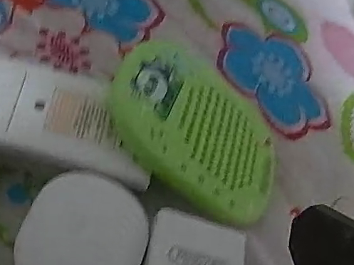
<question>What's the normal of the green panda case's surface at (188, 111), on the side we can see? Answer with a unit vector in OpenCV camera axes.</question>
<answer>[0.61, -0.42, -0.67]</answer>
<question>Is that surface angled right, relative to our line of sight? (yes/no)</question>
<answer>yes</answer>
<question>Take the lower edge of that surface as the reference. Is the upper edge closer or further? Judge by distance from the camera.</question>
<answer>further</answer>
